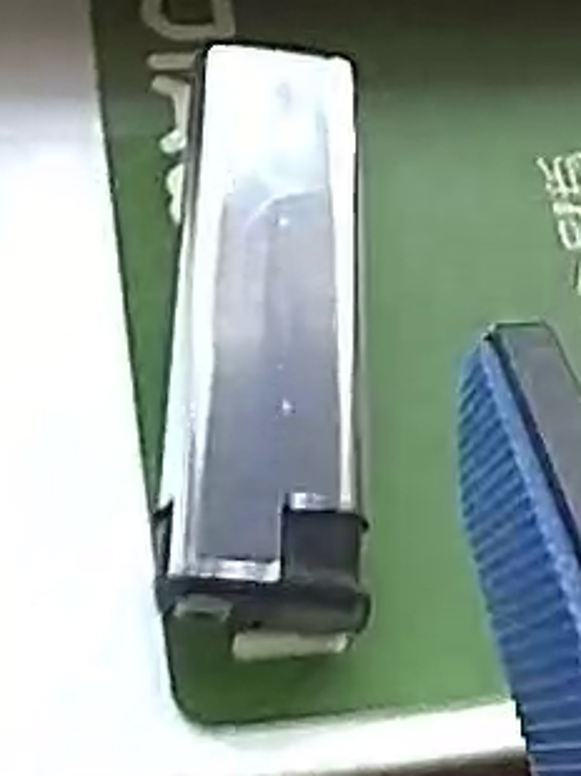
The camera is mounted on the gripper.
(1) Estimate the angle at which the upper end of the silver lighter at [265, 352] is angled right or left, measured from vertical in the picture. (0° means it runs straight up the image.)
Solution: 2° right
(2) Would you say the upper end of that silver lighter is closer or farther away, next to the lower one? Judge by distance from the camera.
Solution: Farther away
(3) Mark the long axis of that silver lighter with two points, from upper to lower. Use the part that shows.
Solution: [275, 44] and [253, 659]
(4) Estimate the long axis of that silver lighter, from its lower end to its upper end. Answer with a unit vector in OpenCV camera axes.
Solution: (0.02, -0.87, 0.50)
